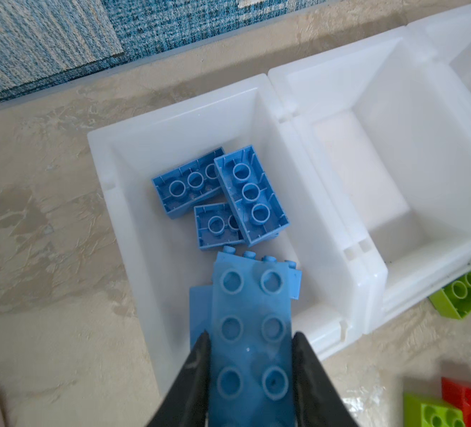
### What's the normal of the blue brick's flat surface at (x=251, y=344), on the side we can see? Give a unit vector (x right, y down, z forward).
(-0.03, -0.45, -0.89)

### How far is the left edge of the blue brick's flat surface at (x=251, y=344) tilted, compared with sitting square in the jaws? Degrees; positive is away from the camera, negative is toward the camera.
-1

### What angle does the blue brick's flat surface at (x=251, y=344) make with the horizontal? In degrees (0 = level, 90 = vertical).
13°

